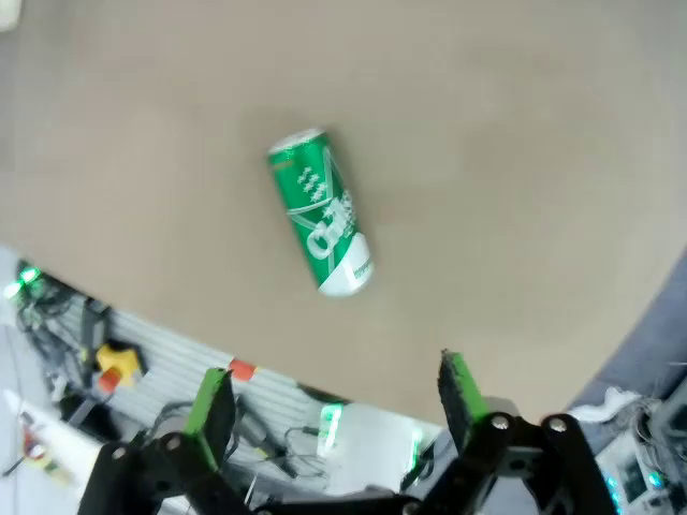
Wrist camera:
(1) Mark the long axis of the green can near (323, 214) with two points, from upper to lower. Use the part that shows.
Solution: (294, 134) and (352, 294)
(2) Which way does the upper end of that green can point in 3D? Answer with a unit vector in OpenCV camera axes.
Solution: [-0.32, -0.88, -0.36]
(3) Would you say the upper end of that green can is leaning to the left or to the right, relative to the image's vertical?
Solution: left
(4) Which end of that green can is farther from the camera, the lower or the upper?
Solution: lower
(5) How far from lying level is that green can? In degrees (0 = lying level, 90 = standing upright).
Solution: 2 degrees
